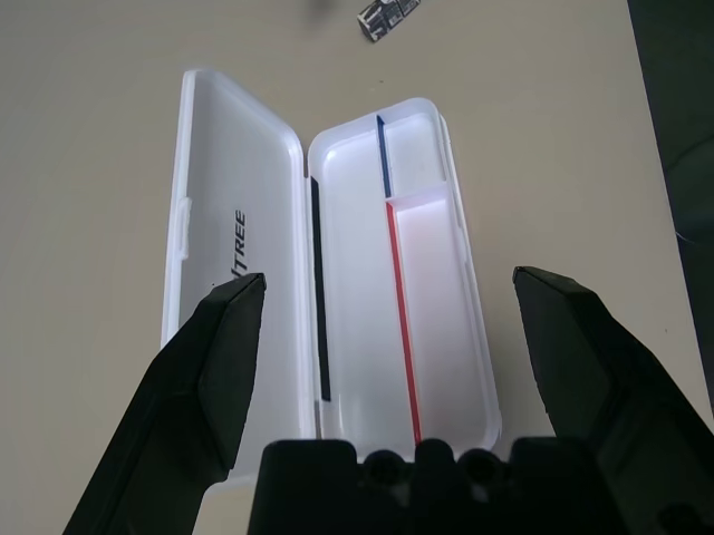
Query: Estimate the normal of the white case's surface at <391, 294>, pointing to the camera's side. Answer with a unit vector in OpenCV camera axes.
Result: [-0.36, -0.32, -0.88]
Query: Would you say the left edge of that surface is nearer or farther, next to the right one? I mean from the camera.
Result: farther
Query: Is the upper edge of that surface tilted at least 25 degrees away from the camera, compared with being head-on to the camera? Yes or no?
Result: no
